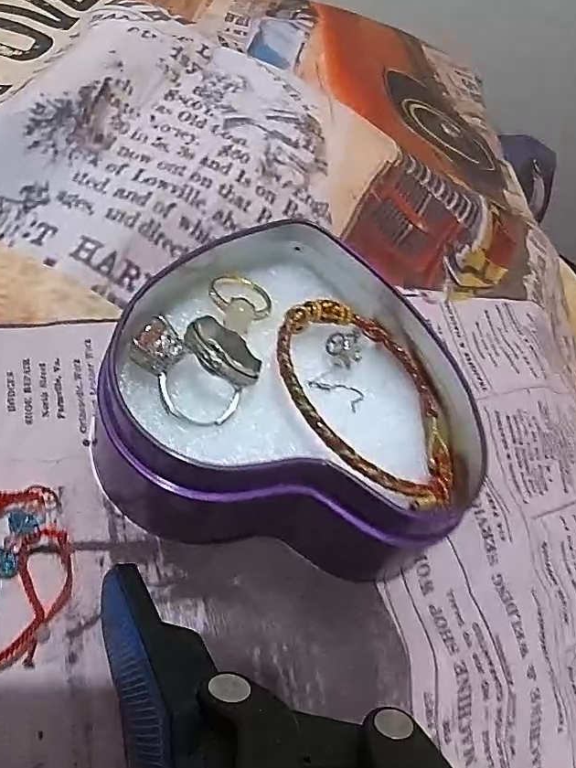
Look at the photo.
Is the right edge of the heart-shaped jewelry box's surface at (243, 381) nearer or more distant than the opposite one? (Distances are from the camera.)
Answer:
more distant
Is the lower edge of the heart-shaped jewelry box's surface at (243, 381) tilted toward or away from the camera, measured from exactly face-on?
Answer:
toward the camera
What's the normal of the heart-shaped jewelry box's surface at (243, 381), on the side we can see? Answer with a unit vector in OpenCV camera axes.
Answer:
(0.40, -0.61, -0.68)
